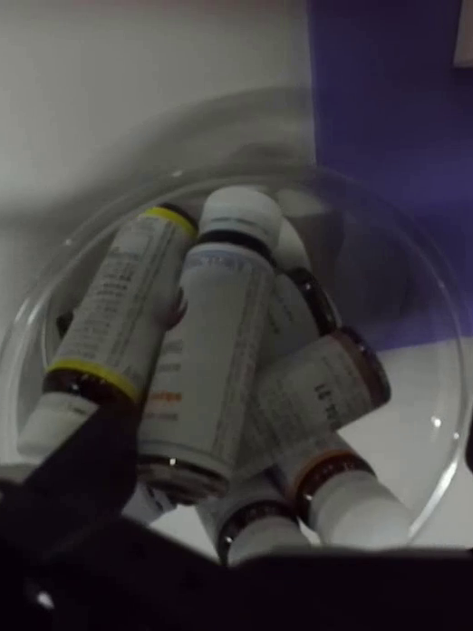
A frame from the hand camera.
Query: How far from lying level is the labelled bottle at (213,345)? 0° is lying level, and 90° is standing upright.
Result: 39 degrees
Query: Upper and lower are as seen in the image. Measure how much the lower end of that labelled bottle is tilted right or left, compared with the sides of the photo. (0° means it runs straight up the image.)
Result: 13 degrees left
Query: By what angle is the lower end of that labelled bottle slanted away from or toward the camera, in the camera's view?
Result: 29 degrees toward the camera
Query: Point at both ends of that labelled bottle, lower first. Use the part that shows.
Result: (176,502) and (251,188)
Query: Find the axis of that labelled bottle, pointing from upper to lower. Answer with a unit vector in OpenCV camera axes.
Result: x=-0.19, y=0.85, z=-0.50
